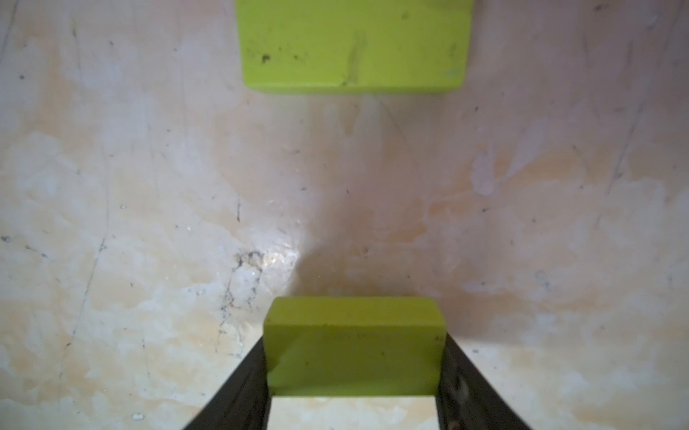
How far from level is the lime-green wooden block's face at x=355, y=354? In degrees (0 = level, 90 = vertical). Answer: 7 degrees
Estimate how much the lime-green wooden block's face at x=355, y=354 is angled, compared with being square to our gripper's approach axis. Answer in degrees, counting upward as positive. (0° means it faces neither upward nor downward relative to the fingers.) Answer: 14
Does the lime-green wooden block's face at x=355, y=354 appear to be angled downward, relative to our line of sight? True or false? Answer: true
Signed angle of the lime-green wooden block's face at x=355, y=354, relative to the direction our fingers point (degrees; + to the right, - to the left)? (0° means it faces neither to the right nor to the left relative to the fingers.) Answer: 1
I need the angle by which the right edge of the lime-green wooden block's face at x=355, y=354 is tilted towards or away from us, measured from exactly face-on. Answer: 3 degrees away
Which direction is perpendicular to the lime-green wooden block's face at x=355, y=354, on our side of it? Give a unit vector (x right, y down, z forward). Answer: [0.00, 0.23, -0.97]
